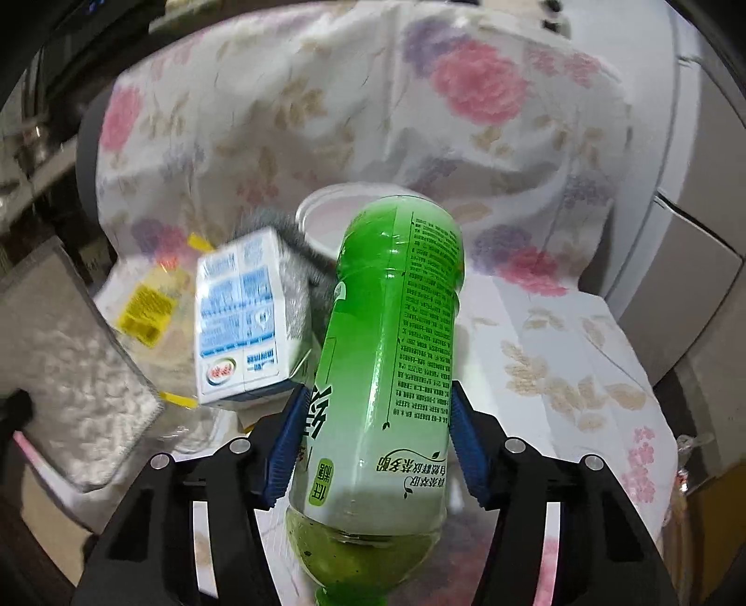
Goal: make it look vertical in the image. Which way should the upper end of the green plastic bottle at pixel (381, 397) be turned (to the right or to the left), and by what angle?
Turn it 9° left
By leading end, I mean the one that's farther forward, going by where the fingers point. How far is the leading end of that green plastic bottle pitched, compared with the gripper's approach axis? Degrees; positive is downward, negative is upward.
-49
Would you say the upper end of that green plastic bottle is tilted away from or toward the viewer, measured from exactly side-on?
Away
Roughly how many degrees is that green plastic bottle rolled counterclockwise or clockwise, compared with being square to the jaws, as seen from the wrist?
12° CW
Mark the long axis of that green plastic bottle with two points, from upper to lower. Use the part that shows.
(411, 189) and (345, 599)
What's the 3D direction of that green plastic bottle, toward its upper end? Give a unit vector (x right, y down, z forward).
[0.16, -0.87, 0.47]
